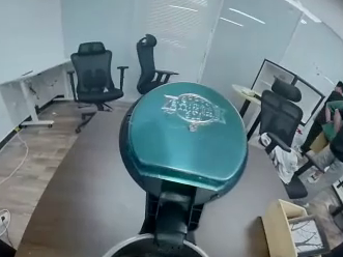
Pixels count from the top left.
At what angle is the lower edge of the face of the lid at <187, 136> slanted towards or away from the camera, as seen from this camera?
24° towards the camera.
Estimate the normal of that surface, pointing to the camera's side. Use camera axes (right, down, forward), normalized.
(0.07, -0.44, -0.89)
